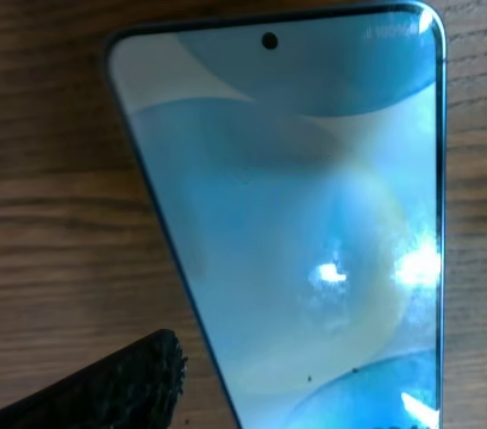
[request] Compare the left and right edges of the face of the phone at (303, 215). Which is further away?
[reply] The left edge.
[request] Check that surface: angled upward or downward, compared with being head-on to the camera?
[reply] Downward.
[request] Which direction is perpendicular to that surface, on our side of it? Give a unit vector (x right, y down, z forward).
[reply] [-0.26, 0.47, -0.85]
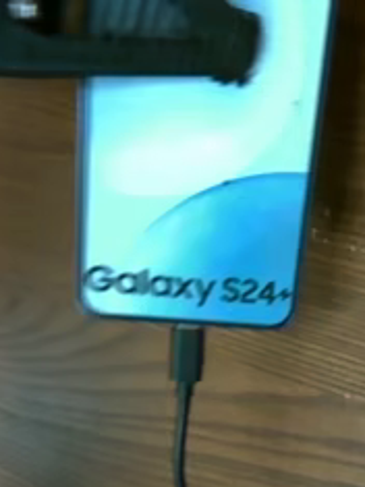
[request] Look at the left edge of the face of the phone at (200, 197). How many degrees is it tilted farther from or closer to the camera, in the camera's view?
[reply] 8 deg farther from the camera.
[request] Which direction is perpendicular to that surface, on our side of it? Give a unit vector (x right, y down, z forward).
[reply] [-0.16, 0.11, -0.98]
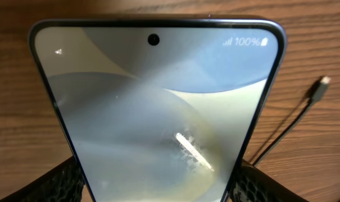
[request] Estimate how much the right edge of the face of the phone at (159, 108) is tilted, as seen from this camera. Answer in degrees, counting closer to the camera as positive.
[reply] 5
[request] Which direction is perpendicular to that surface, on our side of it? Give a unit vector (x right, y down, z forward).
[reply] [-0.03, 0.56, -0.83]
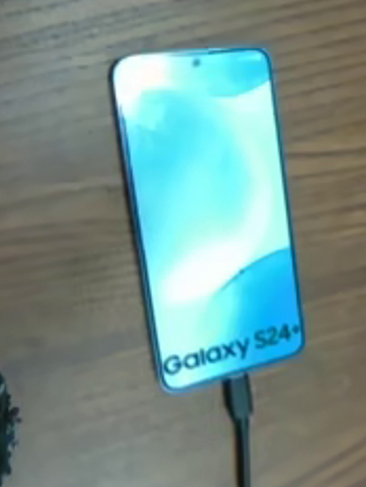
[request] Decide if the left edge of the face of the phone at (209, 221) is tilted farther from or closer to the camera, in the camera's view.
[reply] Closer to the camera.
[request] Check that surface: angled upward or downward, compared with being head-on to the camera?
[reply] Downward.
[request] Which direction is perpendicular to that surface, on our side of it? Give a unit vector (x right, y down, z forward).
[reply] [0.24, 0.18, -0.95]
